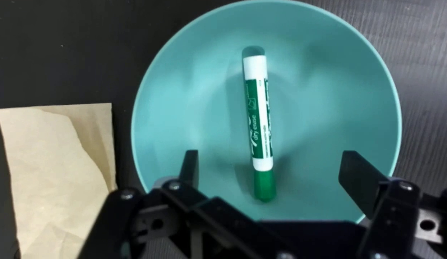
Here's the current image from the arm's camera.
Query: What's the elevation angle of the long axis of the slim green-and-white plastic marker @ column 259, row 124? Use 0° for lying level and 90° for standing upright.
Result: 2°
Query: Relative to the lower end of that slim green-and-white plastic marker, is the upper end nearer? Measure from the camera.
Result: Yes
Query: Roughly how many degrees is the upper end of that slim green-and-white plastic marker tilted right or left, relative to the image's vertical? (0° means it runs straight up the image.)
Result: 5° left
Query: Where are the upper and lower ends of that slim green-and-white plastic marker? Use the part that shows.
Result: column 253, row 46 and column 265, row 202
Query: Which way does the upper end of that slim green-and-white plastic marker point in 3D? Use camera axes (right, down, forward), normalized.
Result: x=-0.11, y=-0.97, z=-0.20
